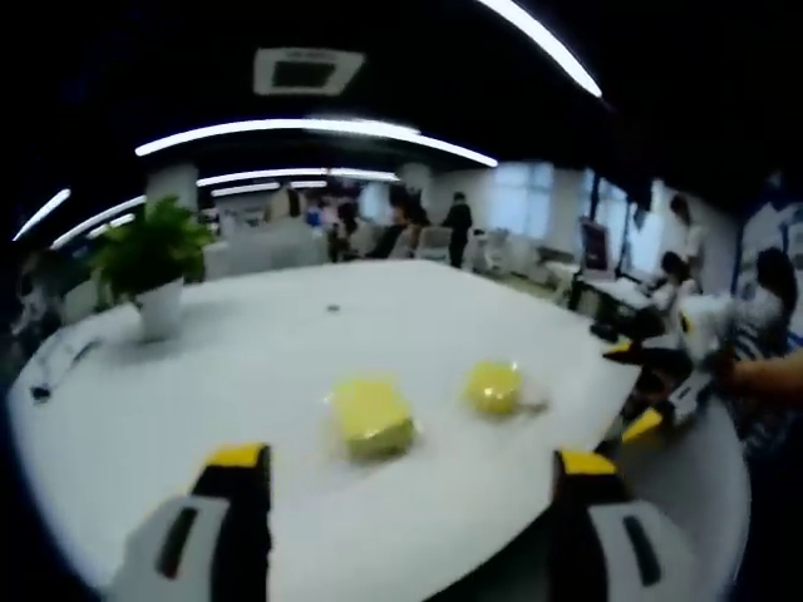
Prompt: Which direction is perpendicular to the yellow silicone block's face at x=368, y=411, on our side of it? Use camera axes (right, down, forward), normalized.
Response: x=0.04, y=-0.94, z=-0.33

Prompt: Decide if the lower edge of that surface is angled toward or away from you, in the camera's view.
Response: toward me

